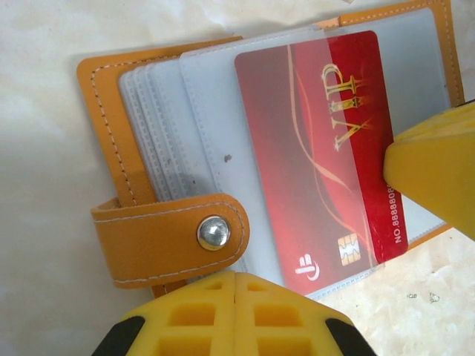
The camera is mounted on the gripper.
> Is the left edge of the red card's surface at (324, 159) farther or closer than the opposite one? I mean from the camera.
Closer
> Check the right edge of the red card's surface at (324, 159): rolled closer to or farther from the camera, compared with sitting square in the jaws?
Farther
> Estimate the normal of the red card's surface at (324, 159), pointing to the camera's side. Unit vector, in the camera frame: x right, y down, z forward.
(0.31, 0.03, -0.95)
